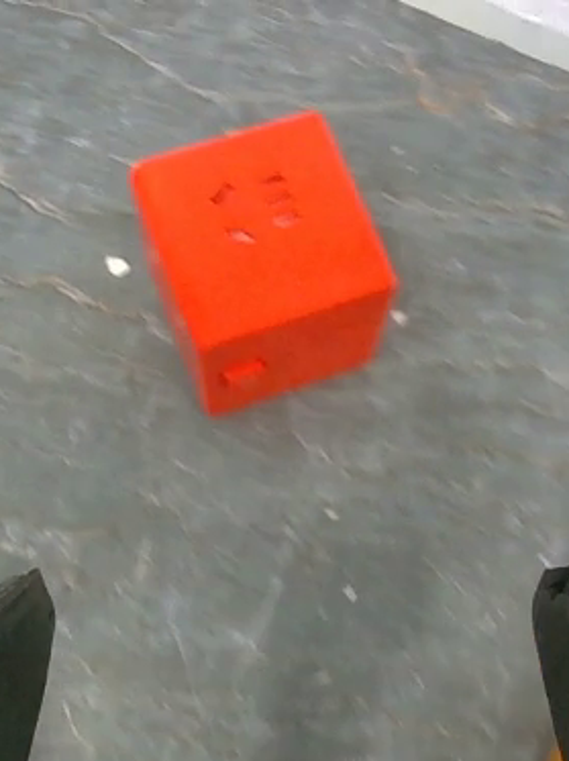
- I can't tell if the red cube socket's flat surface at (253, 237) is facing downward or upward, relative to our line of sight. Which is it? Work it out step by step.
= Normal (right, down, forward): (0.02, -0.35, -0.94)
Result: up
